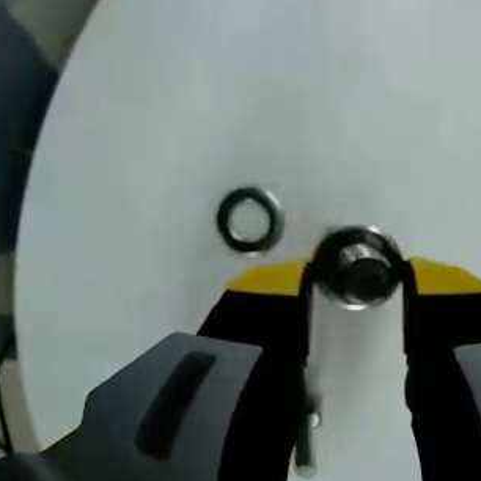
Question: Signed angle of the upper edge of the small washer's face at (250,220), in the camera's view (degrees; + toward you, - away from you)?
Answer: 3

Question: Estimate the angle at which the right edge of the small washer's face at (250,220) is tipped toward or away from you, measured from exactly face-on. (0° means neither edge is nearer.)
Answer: 10° toward

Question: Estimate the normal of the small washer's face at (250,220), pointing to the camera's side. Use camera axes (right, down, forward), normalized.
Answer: [-0.21, 0.10, -0.97]

